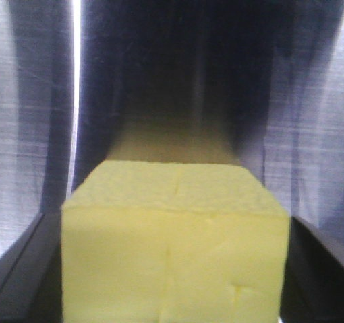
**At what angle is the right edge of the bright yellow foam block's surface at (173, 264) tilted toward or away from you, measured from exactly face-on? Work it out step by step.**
Normal (right, down, forward): [0.05, 0.19, -0.98]
Result: 3° away

